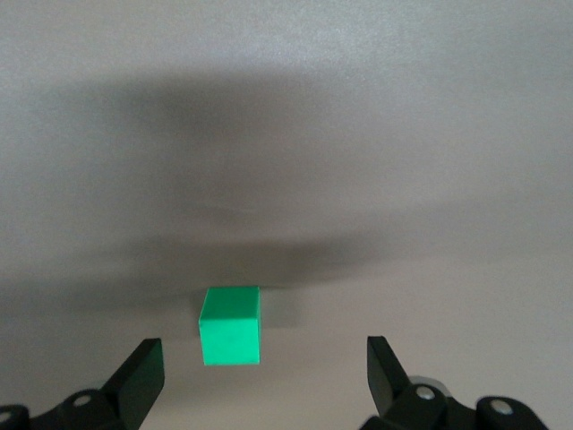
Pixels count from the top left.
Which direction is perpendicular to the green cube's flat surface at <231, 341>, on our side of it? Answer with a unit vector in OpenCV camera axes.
[-0.05, 0.26, -0.96]
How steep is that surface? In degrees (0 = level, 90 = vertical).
8 degrees.
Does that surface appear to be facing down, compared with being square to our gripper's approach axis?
Yep.
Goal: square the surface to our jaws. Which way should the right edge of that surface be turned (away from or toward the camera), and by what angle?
Turn it 3 degrees away from the camera.
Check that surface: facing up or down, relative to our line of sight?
Down.
